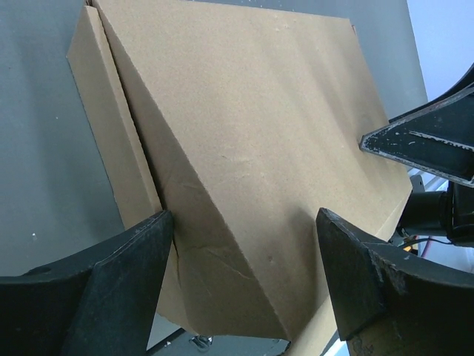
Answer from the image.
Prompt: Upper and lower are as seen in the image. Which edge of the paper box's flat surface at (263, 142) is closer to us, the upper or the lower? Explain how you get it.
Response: Normal (right, down, forward): (0.58, -0.35, -0.74)
Result: the lower edge

